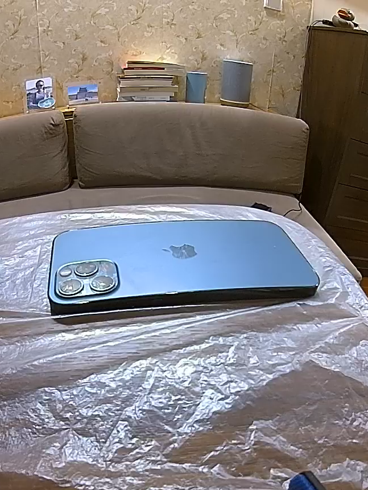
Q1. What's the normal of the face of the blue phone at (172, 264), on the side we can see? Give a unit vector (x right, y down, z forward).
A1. x=0.08, y=-0.83, z=-0.55

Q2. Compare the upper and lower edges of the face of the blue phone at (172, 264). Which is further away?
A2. upper

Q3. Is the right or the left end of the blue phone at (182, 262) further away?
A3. right

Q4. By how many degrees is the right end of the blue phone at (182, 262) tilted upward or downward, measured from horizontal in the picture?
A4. 5 degrees up

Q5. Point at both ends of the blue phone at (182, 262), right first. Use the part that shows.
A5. (318, 257) and (47, 279)

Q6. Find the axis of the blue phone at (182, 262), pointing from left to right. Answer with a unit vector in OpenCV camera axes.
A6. x=0.96, y=-0.07, z=0.26

